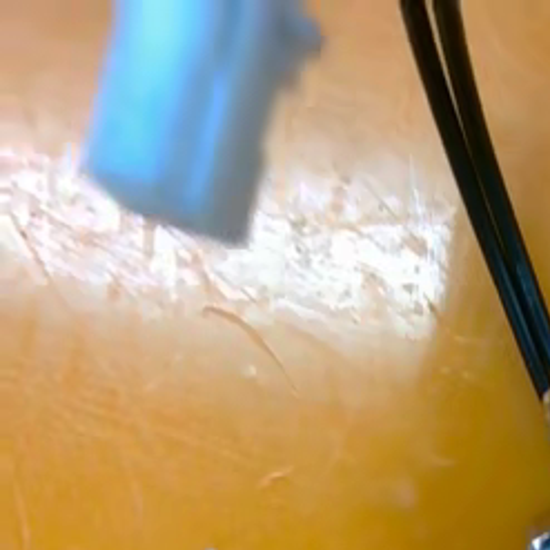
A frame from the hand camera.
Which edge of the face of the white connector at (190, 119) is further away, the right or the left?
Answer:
left
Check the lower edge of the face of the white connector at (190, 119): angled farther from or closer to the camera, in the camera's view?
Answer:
closer
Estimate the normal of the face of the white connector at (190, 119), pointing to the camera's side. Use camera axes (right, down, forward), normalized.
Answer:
[-0.28, -0.14, -0.95]
